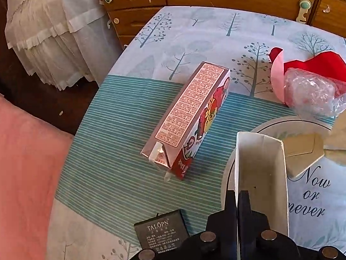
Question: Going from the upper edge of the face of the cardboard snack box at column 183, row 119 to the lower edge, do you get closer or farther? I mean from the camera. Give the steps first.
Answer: Normal (right, down, forward): x=-0.23, y=-0.45, z=-0.86
Result: Closer

